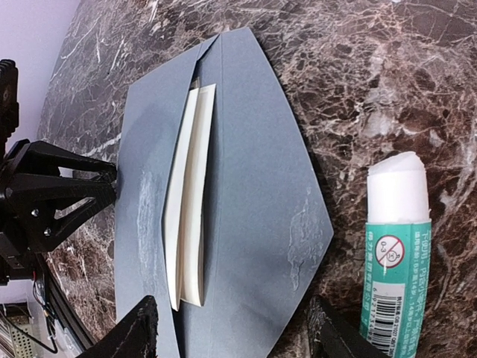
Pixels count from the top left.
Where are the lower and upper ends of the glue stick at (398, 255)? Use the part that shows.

(383, 356) and (397, 153)

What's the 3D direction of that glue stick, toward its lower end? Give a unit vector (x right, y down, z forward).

x=-0.02, y=0.99, z=-0.13

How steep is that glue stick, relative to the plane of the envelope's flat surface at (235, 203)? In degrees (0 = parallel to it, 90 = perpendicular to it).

1°

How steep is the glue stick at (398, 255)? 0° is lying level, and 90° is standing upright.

1°

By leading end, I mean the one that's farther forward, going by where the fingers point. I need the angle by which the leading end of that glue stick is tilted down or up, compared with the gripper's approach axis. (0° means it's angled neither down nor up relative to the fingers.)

57° up

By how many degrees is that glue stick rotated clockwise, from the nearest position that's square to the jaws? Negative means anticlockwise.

2

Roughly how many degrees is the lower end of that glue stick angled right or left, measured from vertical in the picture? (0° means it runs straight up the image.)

4° left

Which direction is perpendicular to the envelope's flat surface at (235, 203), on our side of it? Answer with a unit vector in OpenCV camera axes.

x=-0.54, y=-0.13, z=-0.83

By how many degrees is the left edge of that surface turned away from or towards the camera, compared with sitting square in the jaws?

34° away from the camera

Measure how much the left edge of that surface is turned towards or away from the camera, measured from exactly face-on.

34° away from the camera

